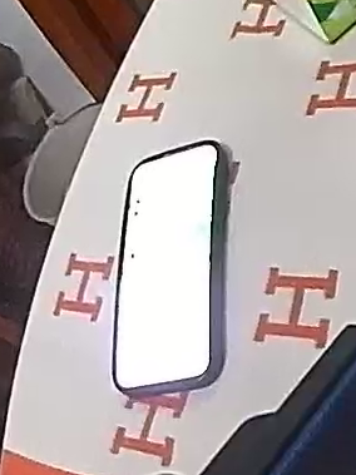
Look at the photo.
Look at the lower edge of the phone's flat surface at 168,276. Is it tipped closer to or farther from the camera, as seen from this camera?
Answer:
Closer.
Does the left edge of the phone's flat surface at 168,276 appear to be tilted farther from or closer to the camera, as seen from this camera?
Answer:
Farther.
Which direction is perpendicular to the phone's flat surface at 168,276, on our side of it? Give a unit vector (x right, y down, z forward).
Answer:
x=-0.54, y=-0.45, z=-0.70
